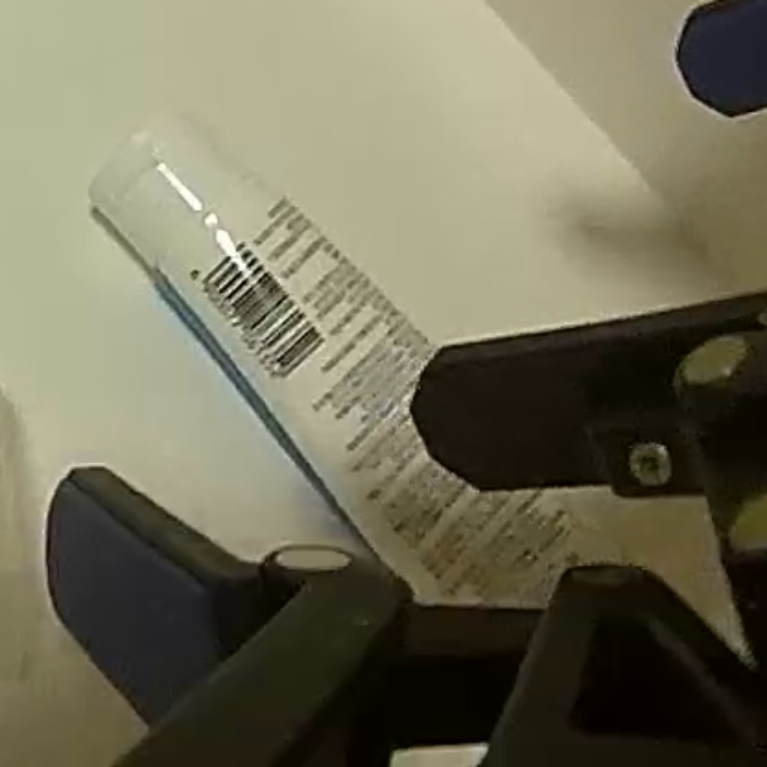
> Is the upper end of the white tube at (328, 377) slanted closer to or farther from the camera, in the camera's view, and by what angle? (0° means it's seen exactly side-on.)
Closer by 2 degrees.
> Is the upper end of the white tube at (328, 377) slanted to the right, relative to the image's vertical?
No.
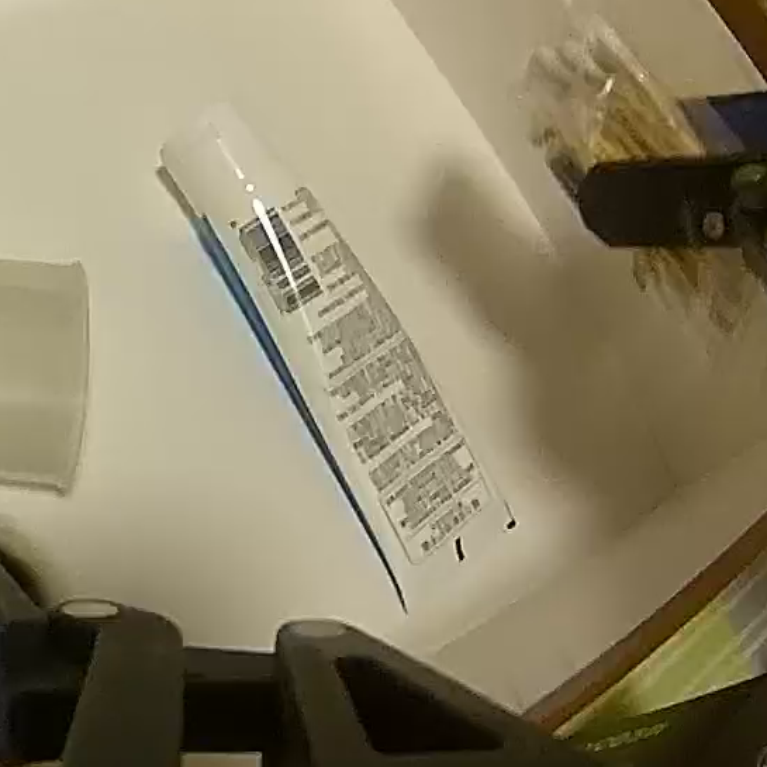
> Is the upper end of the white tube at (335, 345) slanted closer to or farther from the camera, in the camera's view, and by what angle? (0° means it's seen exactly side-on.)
Closer by 3 degrees.
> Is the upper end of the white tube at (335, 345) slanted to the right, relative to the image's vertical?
No.
